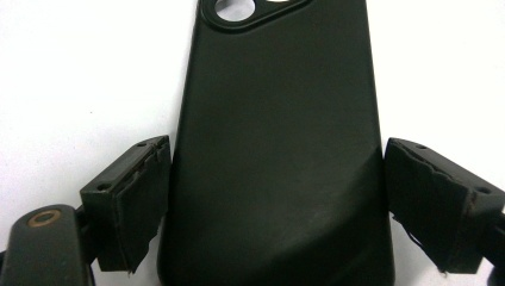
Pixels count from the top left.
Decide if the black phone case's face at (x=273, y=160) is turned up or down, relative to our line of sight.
up

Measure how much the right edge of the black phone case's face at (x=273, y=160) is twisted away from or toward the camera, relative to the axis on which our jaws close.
2 degrees toward the camera

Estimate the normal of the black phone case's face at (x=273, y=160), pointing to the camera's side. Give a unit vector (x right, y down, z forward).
[-0.04, -0.23, -0.97]

